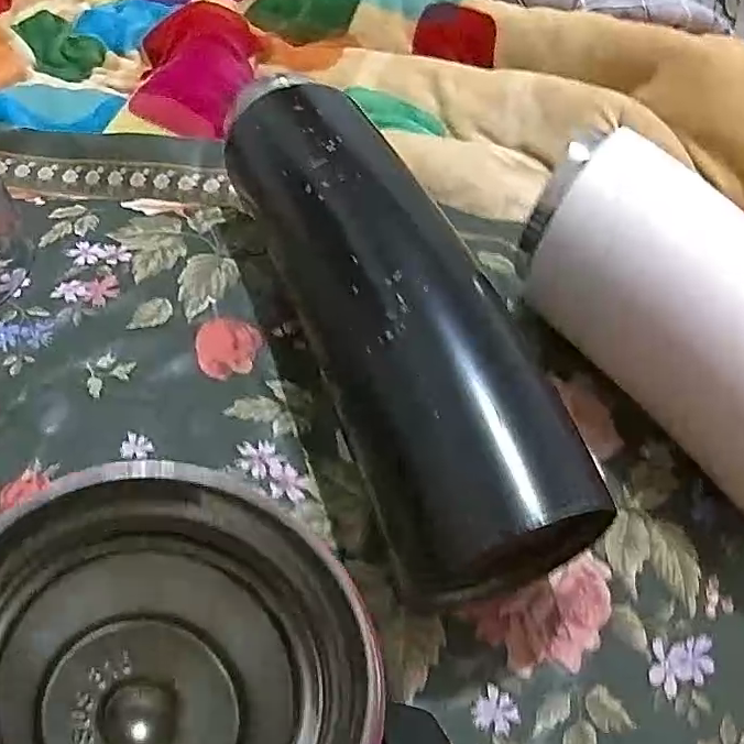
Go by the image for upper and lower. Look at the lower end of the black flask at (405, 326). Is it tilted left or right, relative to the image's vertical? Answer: Right
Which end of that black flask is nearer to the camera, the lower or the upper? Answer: Lower
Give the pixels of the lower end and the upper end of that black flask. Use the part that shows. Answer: (511, 589) and (266, 78)
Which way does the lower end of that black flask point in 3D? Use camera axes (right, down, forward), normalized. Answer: [0.32, 0.79, -0.52]
